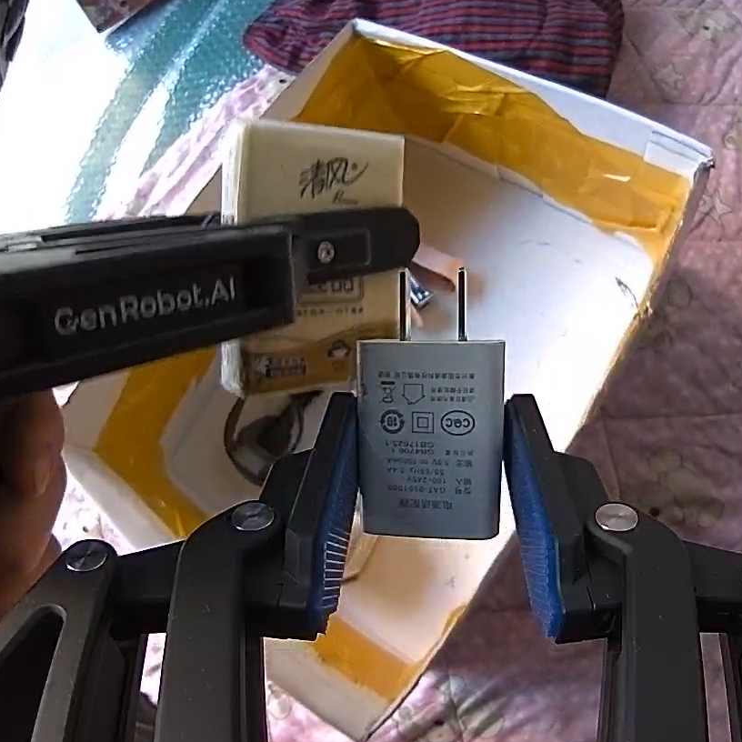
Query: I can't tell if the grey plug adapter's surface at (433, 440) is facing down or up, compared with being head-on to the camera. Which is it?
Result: down
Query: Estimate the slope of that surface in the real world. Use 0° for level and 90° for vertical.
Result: 20°
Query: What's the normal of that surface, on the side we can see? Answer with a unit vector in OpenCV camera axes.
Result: [-0.16, 0.10, -0.98]
